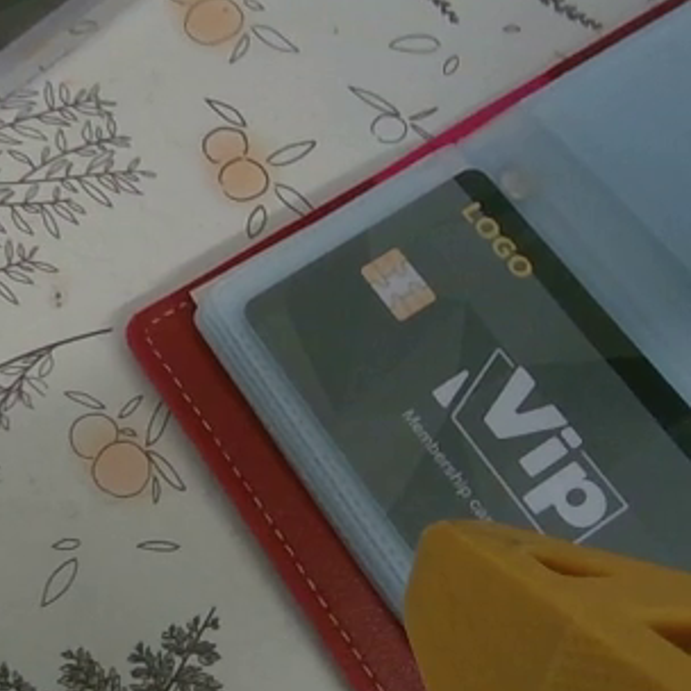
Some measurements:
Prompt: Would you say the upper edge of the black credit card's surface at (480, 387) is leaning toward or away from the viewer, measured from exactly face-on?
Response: Away from the viewer.

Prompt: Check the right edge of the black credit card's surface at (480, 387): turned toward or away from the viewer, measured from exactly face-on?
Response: Away from the viewer.

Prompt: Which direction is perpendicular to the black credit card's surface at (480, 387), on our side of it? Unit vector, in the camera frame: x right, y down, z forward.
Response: x=0.35, y=-0.23, z=-0.91

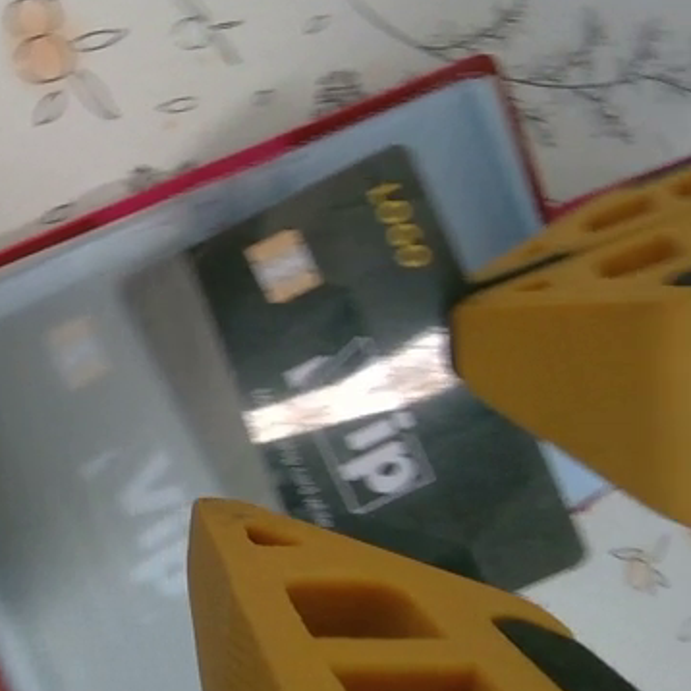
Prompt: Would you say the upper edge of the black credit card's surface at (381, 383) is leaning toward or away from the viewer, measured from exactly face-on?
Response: Toward the viewer.

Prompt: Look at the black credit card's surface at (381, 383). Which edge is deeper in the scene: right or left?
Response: The right edge.

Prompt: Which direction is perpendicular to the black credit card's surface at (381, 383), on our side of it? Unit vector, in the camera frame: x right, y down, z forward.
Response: x=0.32, y=0.23, z=-0.92

